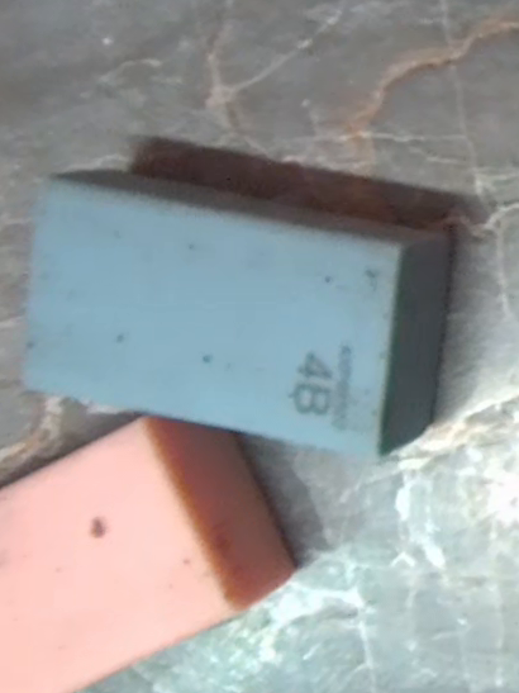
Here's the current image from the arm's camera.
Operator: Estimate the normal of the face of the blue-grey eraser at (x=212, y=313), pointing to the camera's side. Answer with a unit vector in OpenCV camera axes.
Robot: [-0.67, 0.20, -0.72]
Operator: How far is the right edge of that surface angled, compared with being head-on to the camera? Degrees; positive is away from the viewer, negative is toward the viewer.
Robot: -44
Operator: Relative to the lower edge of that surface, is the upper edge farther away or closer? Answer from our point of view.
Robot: closer
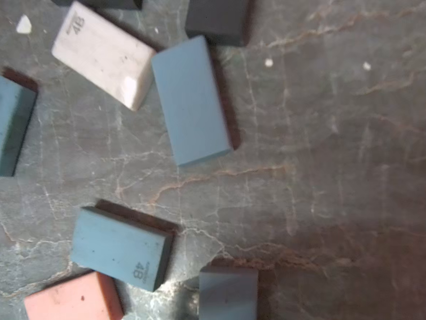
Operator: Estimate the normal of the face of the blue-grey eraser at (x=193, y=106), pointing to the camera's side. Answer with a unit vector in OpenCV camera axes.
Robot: [-0.24, -0.14, -0.96]
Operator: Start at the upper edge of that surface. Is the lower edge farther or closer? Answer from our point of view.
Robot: closer
